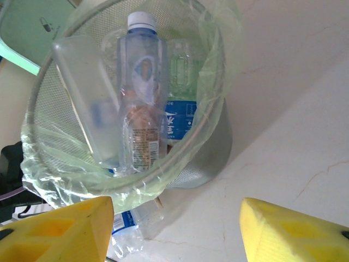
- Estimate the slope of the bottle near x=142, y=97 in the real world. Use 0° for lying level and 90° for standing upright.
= 17 degrees
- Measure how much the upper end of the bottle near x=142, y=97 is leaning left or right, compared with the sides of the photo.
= 0 degrees
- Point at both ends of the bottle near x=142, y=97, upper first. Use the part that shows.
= x=142, y=12 and x=143, y=173
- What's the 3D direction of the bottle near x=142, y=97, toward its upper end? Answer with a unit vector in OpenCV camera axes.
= [-0.01, -1.00, 0.02]
